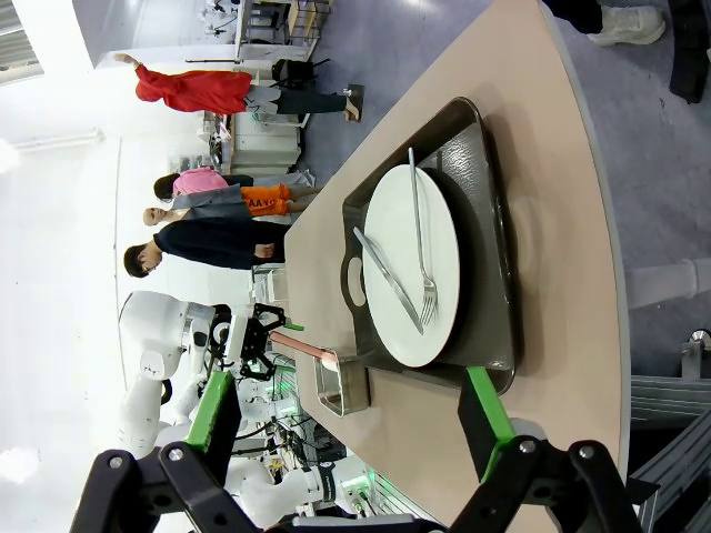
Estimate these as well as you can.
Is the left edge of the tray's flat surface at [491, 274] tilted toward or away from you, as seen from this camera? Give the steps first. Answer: Normal (right, down, forward): [-0.90, 0.05, -0.43]
Result: Away from me.
